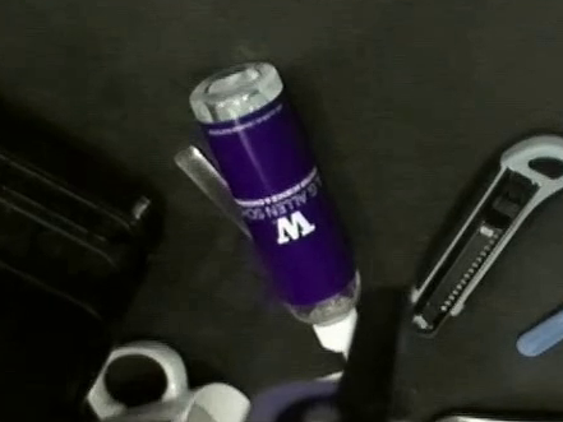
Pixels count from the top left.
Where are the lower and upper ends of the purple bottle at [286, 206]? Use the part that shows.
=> [345, 338] and [225, 69]
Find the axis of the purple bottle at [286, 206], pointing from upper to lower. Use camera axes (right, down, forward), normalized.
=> x=0.36, y=0.83, z=0.43
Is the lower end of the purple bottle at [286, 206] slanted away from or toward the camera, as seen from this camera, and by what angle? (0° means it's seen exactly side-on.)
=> 26 degrees away
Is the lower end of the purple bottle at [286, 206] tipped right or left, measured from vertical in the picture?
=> right
